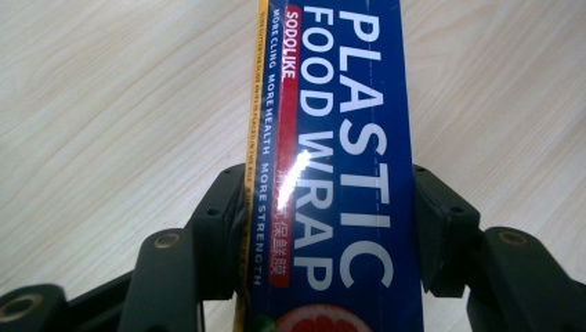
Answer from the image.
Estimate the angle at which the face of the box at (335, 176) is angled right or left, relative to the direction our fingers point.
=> 7° right.
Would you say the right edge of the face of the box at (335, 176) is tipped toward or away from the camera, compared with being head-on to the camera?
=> Away.
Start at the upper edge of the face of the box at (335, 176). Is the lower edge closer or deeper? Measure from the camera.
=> Closer.
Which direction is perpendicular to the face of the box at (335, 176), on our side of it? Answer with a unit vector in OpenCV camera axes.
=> x=0.10, y=-0.31, z=-0.95
